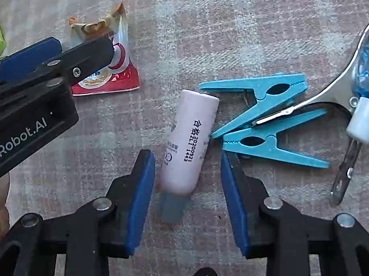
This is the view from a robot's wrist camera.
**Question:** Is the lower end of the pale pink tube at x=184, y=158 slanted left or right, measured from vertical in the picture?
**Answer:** Left.

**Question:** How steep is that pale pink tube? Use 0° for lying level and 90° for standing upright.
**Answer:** 5 degrees.

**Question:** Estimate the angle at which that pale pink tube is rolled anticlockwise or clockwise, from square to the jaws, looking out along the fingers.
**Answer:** Clockwise by 15 degrees.

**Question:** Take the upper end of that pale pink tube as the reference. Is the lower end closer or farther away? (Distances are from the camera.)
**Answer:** Farther away.

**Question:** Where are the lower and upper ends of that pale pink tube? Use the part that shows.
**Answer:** x=166, y=222 and x=201, y=93

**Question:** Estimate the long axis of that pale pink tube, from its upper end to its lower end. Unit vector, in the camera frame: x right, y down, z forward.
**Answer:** [-0.25, 0.94, 0.23]

